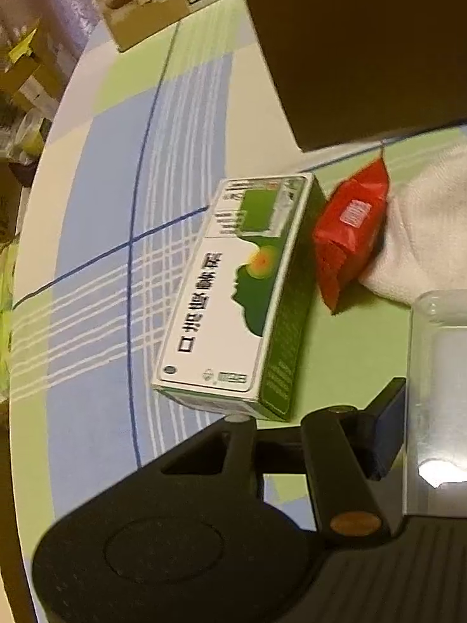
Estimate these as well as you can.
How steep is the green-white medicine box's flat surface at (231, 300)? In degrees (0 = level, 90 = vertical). 2°
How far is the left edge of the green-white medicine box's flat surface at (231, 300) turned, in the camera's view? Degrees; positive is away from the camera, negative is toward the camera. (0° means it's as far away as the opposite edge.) 30
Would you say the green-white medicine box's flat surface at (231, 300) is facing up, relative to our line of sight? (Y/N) Y
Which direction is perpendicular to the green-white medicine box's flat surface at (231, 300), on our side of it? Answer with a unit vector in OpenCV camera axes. [-0.44, -0.45, -0.78]
